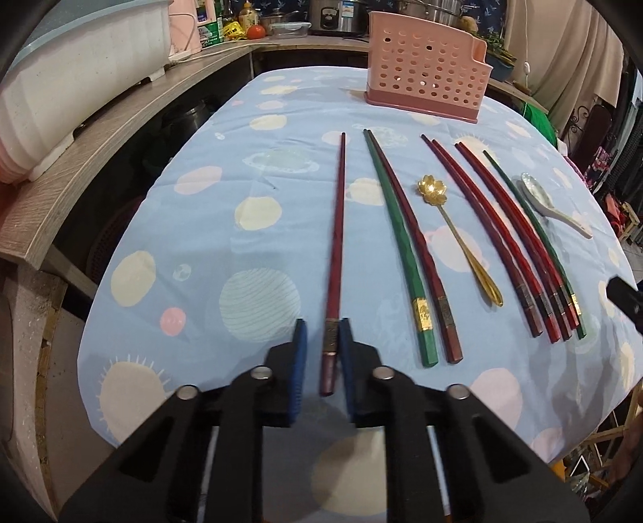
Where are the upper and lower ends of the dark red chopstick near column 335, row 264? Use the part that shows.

column 342, row 132 and column 326, row 396

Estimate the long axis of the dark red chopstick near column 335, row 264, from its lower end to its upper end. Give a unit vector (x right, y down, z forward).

(0.09, -0.84, 0.54)

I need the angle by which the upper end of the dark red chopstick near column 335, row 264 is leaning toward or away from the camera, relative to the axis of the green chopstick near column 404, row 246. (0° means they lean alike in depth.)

0°

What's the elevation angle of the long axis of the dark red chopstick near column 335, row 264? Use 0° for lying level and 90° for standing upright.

0°

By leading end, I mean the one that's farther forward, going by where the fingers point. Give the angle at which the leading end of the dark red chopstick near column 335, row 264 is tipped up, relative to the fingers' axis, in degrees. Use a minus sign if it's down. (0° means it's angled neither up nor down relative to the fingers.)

42

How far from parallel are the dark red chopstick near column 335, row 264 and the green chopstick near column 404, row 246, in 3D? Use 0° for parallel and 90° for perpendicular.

7°

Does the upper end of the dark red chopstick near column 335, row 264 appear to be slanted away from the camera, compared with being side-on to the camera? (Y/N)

Y

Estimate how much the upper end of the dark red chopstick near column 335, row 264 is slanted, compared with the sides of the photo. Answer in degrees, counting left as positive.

-4

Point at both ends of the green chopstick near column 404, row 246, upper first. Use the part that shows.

column 364, row 129 and column 431, row 366

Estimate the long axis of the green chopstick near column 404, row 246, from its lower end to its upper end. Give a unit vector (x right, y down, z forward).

(-0.04, -0.83, 0.55)

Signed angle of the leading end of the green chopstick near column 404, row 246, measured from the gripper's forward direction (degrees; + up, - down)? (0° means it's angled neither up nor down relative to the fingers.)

41

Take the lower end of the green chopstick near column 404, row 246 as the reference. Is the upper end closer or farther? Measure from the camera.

Farther

